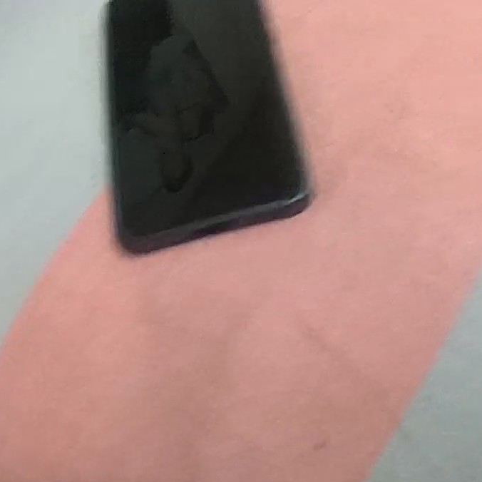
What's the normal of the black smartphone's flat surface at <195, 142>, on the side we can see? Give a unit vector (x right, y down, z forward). x=-0.20, y=-0.34, z=-0.92
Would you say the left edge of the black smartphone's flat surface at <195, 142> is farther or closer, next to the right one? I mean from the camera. farther
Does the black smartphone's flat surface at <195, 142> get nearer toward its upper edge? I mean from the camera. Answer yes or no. no
